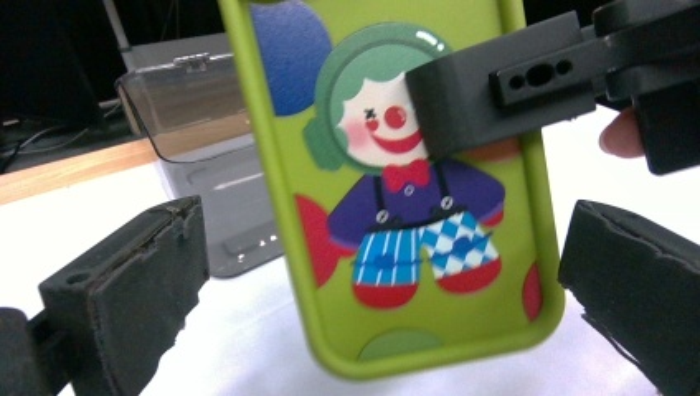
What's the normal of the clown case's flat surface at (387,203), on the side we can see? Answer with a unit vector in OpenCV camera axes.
(0.00, 0.09, -1.00)
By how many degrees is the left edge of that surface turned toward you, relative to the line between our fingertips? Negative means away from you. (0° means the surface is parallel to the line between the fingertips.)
0
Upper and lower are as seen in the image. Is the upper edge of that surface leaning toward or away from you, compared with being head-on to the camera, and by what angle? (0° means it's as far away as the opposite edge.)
toward by 6°
